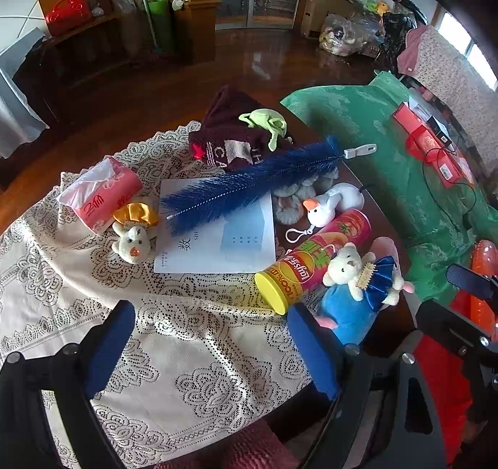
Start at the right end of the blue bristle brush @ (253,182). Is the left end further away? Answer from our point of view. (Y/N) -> N
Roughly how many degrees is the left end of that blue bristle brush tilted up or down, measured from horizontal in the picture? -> 22 degrees down
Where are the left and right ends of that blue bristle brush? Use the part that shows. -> (164,220) and (342,148)
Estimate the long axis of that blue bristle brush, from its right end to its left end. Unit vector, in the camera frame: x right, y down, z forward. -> x=-0.90, y=0.40, z=-0.15
